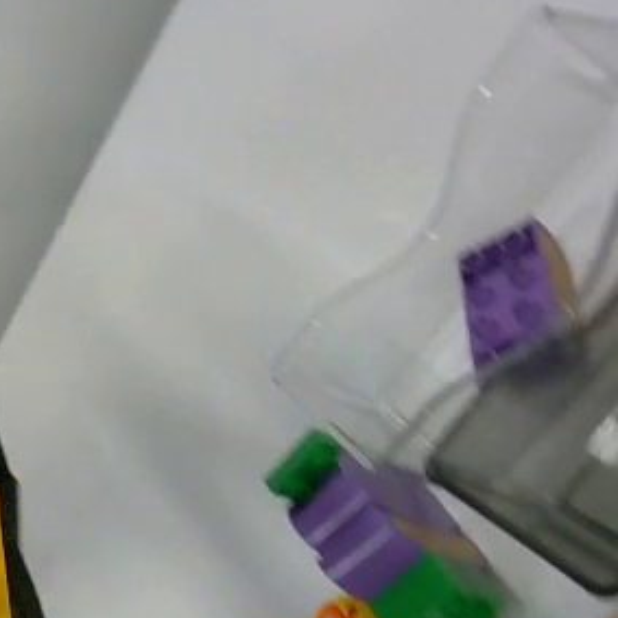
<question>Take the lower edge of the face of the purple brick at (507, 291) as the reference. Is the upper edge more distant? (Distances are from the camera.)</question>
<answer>Yep</answer>
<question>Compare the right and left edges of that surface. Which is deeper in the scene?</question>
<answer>The left edge</answer>
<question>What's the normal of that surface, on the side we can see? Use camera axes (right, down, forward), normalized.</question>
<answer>[-0.66, -0.38, -0.65]</answer>
